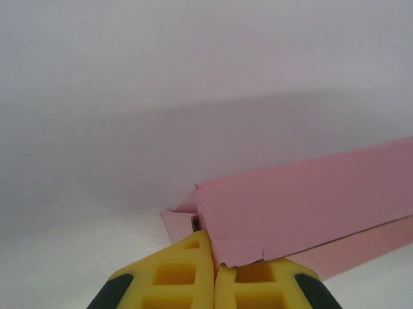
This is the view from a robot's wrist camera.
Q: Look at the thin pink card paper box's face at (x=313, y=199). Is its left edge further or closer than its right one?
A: Closer
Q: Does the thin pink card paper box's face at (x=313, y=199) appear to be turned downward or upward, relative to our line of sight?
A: Up
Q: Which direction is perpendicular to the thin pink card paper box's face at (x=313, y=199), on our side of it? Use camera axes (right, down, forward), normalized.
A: (0.13, -0.66, -0.74)
